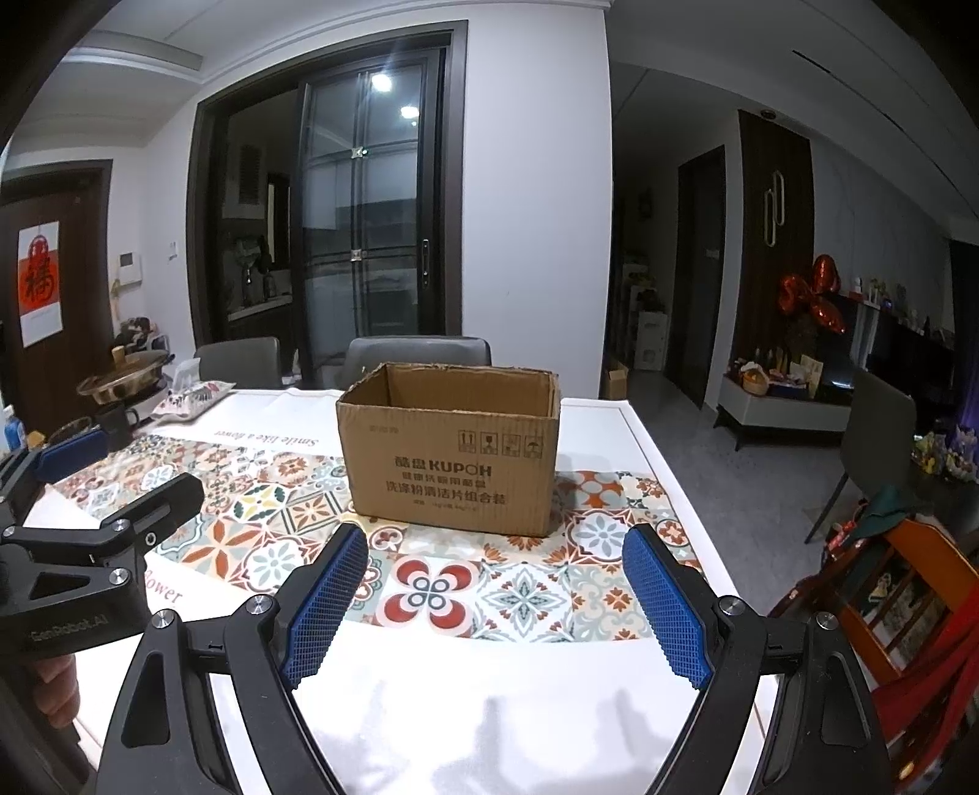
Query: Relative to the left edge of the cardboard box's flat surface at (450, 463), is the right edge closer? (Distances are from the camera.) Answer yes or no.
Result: yes
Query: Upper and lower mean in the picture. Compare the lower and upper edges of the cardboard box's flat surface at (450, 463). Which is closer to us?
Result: upper
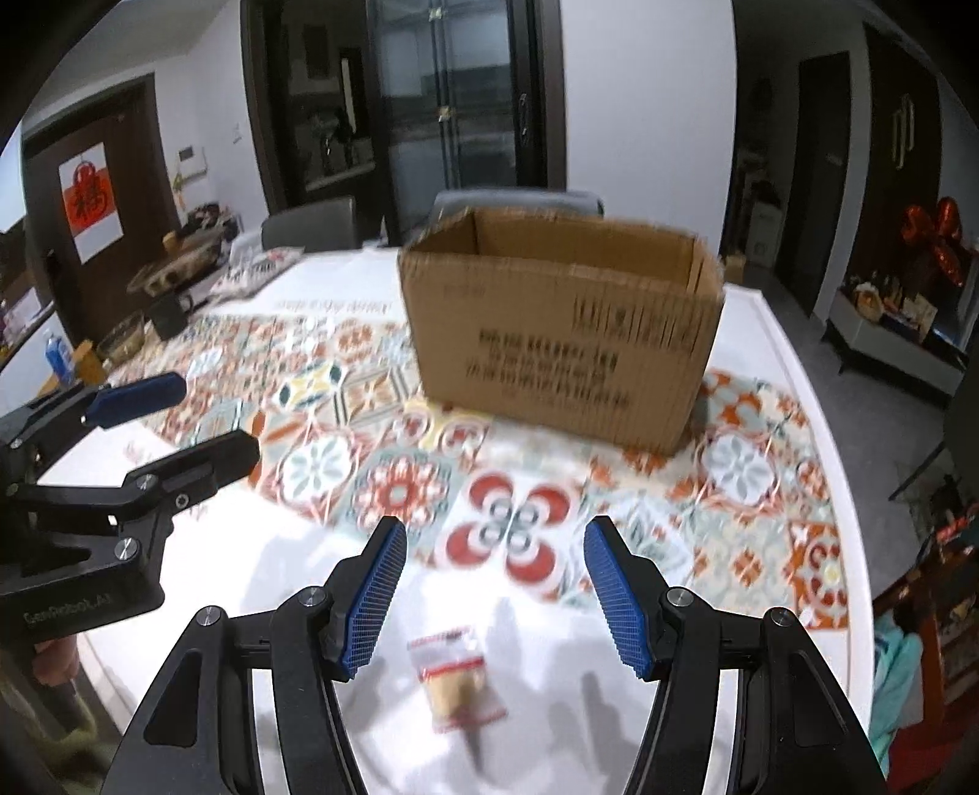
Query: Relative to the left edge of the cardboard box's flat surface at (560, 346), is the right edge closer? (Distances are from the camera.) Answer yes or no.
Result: yes
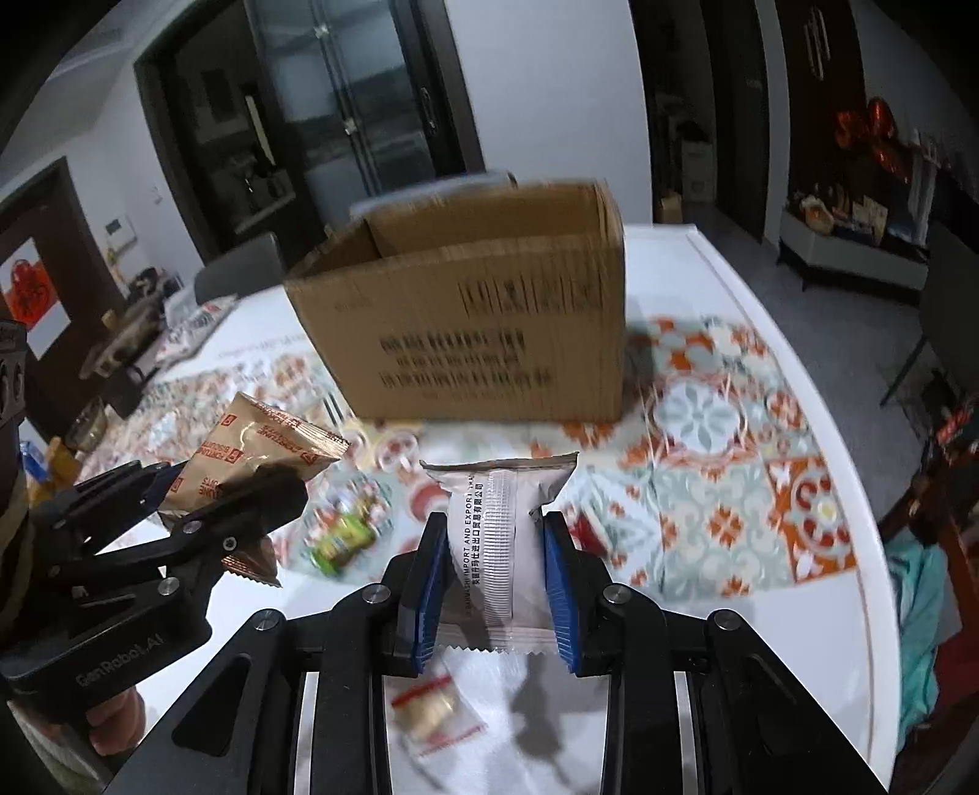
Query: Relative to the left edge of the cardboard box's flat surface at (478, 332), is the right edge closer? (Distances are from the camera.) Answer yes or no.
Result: yes
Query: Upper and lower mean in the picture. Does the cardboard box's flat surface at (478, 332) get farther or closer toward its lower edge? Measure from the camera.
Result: farther
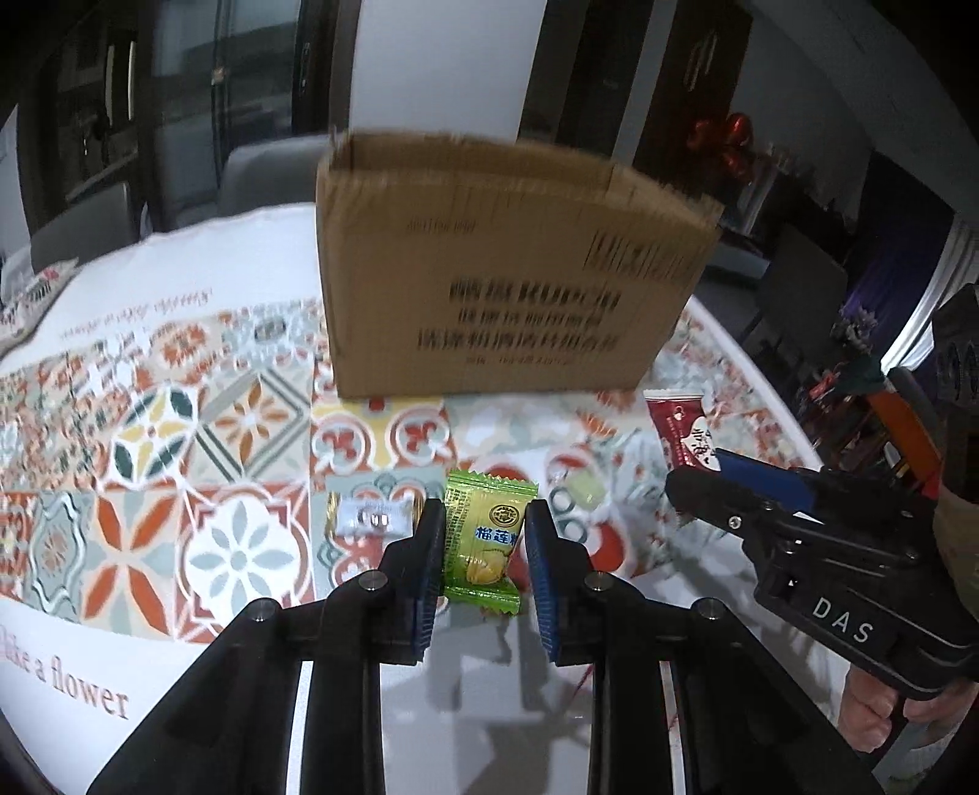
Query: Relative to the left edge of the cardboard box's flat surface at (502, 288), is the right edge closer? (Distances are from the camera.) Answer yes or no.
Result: no
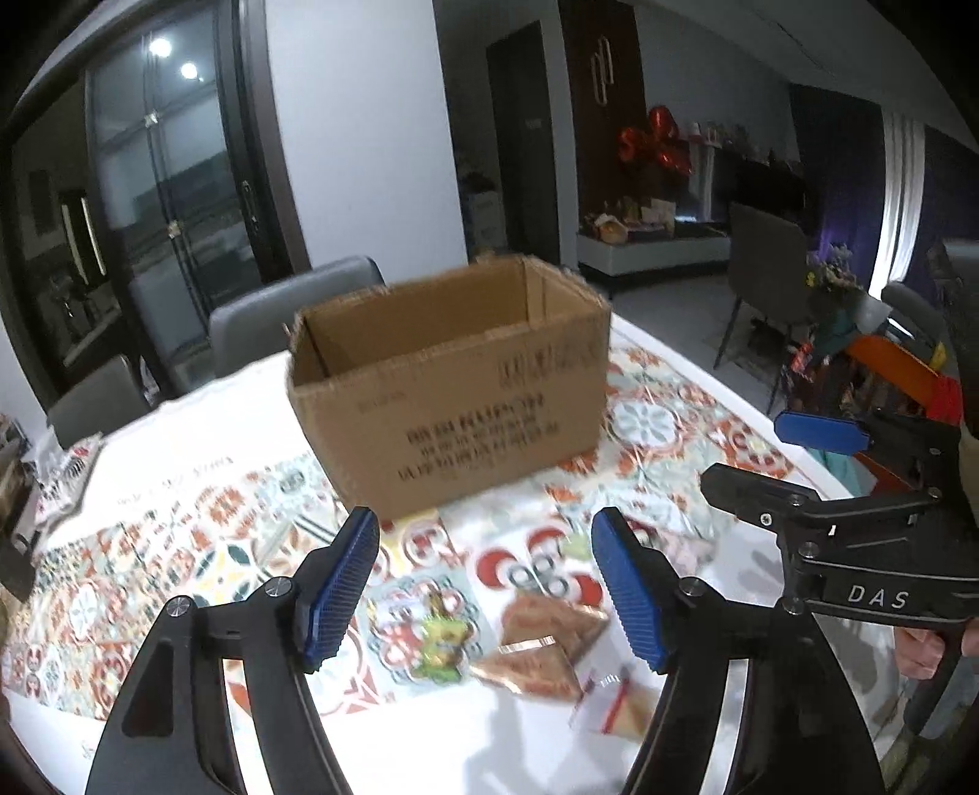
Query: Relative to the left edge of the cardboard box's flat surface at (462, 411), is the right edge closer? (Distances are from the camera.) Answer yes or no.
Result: no
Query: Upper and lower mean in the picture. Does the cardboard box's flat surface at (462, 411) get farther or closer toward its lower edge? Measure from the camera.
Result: farther
